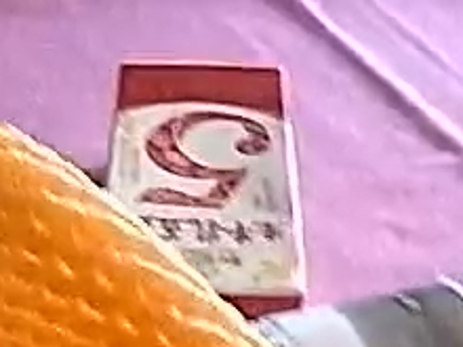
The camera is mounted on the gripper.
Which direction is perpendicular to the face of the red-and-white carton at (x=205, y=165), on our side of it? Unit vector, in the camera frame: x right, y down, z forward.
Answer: x=0.07, y=-0.80, z=-0.59
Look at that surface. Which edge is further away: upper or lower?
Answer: Upper
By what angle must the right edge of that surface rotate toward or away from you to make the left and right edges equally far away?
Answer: Turn it 6 deg toward me
